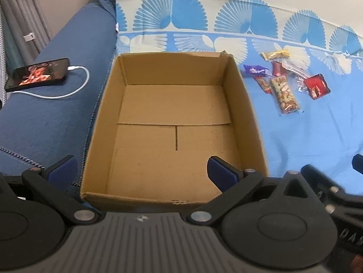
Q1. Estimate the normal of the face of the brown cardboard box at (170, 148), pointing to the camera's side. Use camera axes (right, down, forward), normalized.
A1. x=0.05, y=-0.53, z=-0.85

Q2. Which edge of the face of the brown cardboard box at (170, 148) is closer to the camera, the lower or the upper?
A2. the lower edge

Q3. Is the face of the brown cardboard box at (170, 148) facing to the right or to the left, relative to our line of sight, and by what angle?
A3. to the right by 1°

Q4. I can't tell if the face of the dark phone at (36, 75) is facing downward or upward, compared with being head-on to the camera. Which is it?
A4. upward

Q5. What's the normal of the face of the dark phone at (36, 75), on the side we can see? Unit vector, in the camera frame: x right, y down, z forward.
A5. x=0.12, y=-0.52, z=-0.85

